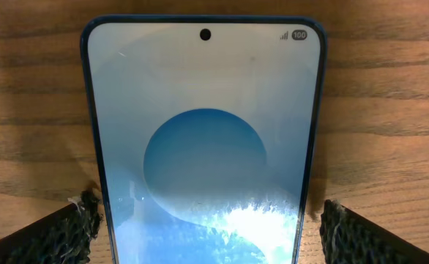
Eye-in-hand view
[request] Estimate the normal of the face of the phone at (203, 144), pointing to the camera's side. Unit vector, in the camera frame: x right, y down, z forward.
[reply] x=0.04, y=0.32, z=-0.95
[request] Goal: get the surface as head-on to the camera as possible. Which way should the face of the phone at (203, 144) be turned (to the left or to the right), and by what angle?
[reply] 0 degrees
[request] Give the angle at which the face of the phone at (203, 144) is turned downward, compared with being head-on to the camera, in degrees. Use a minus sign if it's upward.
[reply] 21
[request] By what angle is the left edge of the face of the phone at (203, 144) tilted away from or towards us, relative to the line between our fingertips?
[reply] 2 degrees towards
